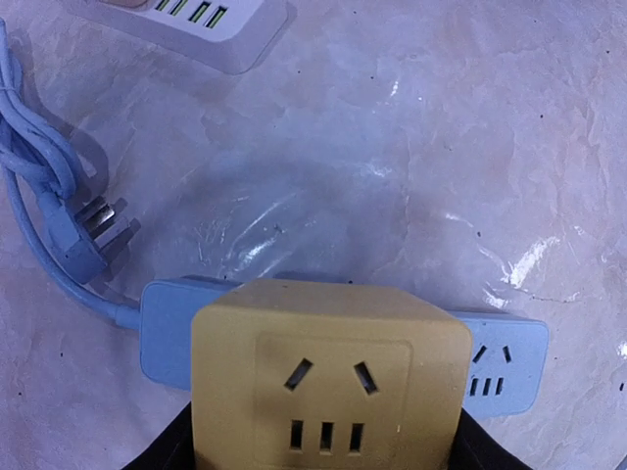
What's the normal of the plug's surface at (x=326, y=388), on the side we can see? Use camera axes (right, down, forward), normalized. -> (0.02, -0.02, -1.00)
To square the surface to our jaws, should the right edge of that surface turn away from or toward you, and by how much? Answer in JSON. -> {"turn": "toward", "degrees": 1}
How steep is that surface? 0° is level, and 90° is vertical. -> 2 degrees
